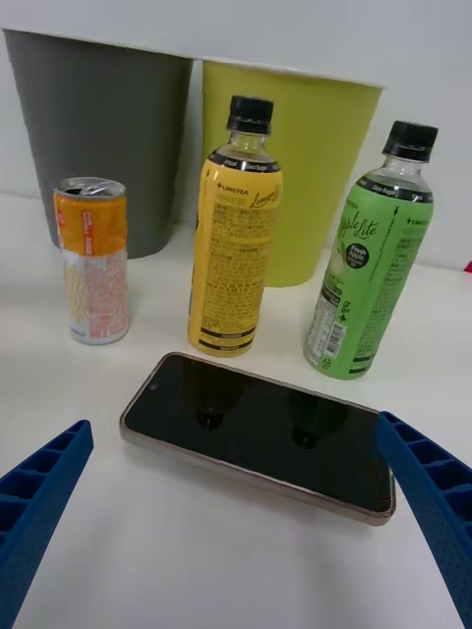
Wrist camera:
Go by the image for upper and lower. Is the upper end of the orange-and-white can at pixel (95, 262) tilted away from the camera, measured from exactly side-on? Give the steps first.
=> Ends: upper (89, 177); lower (101, 343)
Axis, lower to upper (right, down, forward): [0.12, -0.84, -0.53]
Result: nope
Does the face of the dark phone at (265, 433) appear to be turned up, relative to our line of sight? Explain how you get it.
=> Normal (right, down, forward): [0.13, -0.83, -0.54]
Result: yep
